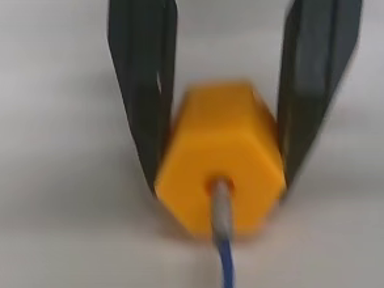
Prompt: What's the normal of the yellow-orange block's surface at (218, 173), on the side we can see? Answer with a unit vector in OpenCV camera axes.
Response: x=-0.07, y=0.46, z=-0.89

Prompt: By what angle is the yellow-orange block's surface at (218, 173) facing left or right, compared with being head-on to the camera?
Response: Left by 2°

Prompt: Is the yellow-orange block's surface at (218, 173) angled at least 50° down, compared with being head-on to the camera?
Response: No

